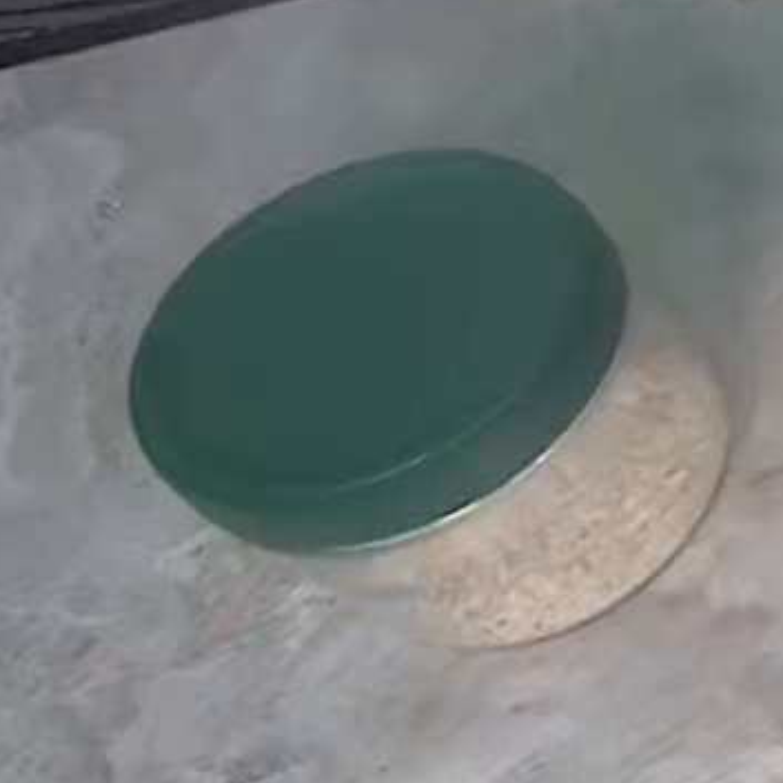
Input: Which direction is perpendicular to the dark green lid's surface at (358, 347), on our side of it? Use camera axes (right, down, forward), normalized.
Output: x=-0.38, y=-0.37, z=-0.85
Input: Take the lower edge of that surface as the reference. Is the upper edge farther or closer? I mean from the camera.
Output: Farther
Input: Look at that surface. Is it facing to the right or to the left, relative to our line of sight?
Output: To the left
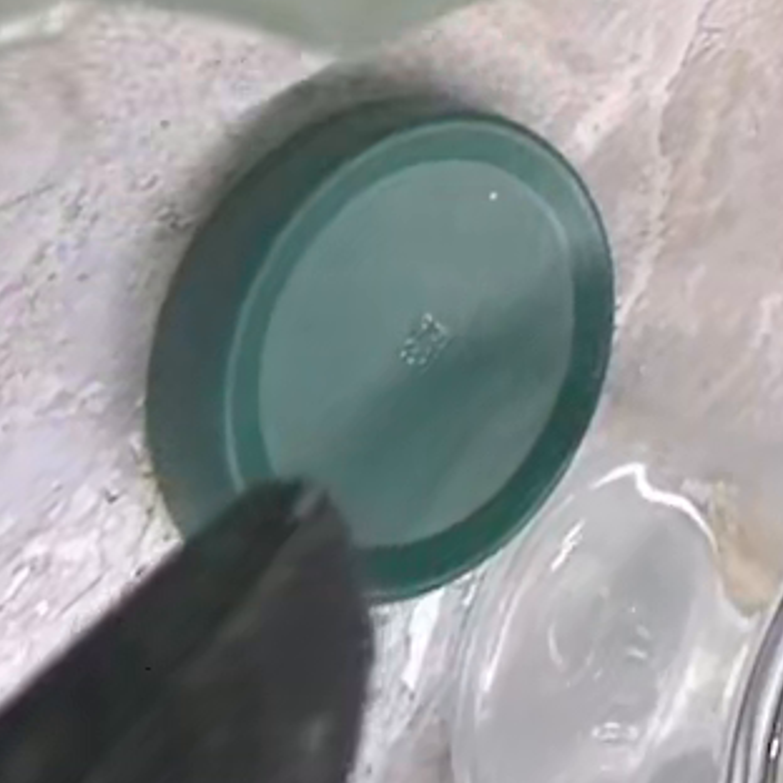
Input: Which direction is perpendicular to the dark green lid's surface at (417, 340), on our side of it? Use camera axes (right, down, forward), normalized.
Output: x=0.50, y=0.17, z=-0.85
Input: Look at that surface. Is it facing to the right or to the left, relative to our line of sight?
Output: To the right
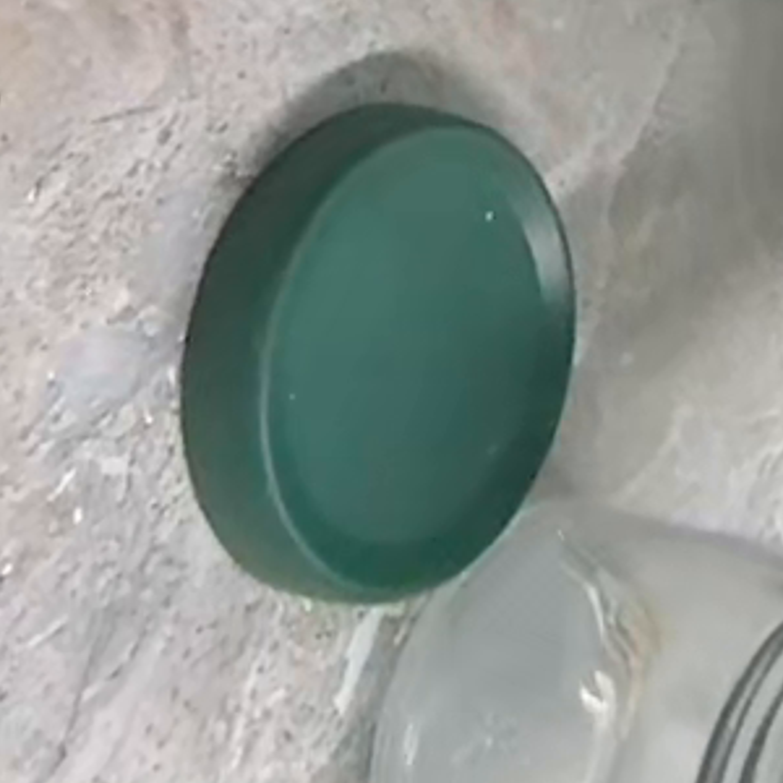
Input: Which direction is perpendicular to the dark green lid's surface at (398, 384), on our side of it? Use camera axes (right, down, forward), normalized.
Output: x=0.60, y=0.15, z=-0.79
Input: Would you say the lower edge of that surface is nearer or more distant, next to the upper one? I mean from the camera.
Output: More distant
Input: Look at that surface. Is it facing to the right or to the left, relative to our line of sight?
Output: To the right
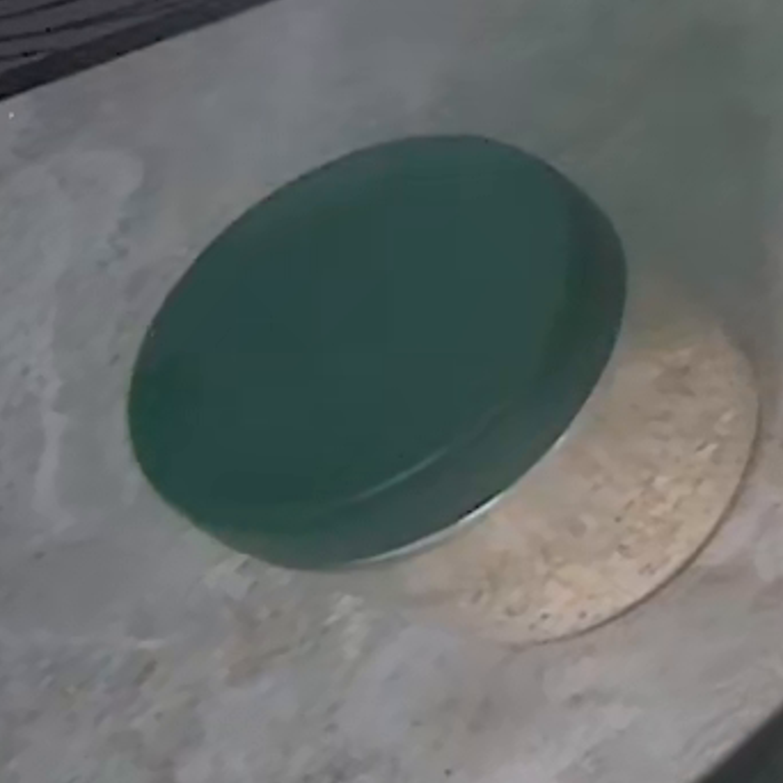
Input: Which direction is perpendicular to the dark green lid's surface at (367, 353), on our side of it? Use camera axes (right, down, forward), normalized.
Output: x=-0.46, y=-0.32, z=-0.83
